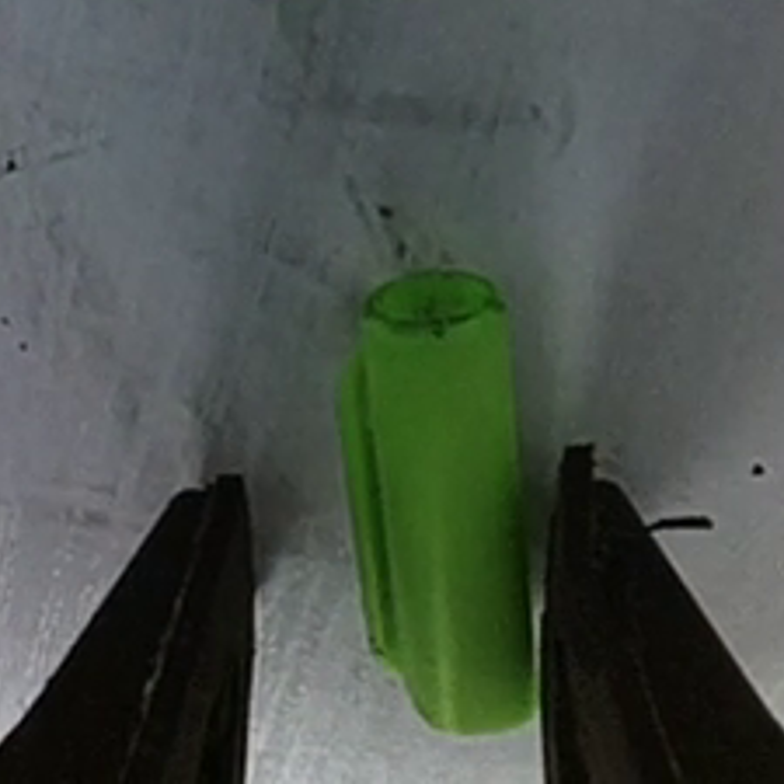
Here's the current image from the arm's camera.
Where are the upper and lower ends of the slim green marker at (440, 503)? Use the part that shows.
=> (421, 273) and (459, 734)
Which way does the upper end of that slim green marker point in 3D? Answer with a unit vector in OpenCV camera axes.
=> (-0.08, -0.87, -0.49)
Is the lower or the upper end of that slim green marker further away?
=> Lower
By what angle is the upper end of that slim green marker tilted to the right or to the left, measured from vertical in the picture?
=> Left by 5 deg
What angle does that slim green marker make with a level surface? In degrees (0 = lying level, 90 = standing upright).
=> 1 deg
